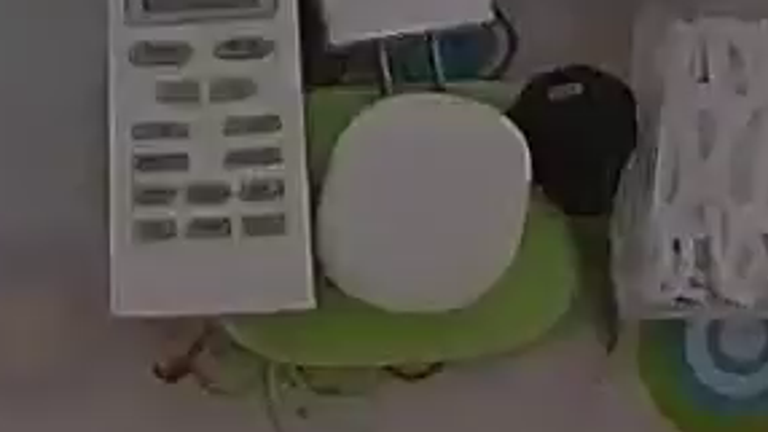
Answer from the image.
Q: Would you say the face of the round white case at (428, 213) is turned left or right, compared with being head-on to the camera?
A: Right.
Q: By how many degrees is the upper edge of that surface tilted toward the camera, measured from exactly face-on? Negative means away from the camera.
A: -4
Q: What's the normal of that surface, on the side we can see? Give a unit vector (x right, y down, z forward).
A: x=0.12, y=-0.07, z=-0.99
